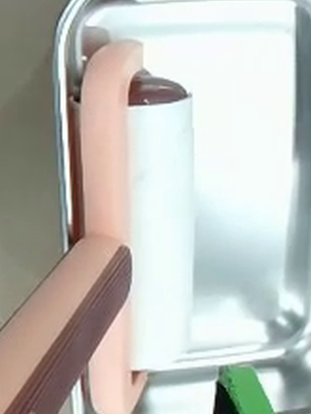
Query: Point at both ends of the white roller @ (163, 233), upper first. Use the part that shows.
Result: (165, 96) and (157, 370)
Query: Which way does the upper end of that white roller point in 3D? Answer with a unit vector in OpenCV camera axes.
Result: x=0.02, y=-0.95, z=-0.30
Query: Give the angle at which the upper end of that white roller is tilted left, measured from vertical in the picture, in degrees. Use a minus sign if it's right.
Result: -2
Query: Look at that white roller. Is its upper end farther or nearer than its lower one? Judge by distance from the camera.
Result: nearer
